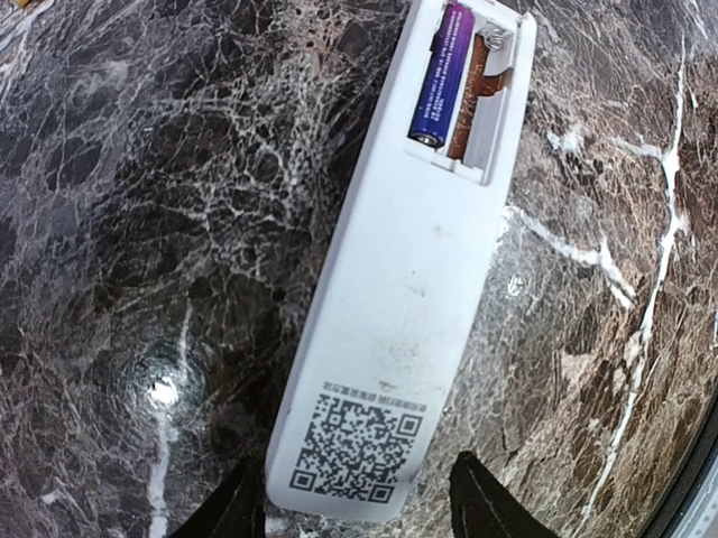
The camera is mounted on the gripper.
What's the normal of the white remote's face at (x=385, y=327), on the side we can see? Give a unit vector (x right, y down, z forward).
[0.20, 0.02, -0.98]
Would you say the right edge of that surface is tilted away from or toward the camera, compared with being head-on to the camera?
Away from the camera
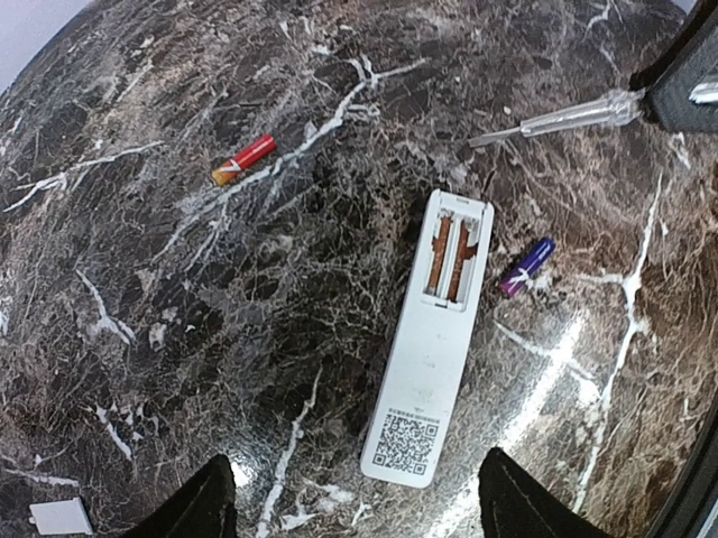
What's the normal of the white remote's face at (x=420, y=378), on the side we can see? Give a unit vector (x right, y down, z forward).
[-0.02, -0.25, -0.97]
